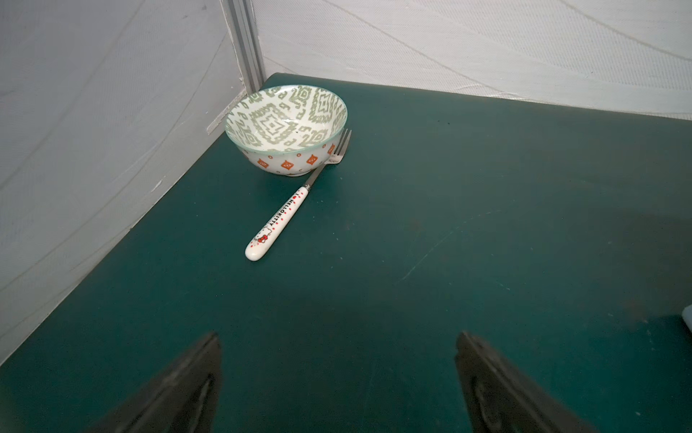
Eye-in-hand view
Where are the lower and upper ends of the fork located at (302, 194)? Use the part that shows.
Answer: (246, 257) and (354, 133)
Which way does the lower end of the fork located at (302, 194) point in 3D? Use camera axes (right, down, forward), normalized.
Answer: x=-0.43, y=0.64, z=-0.64
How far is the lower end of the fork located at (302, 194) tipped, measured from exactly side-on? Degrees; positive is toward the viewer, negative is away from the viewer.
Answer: 42
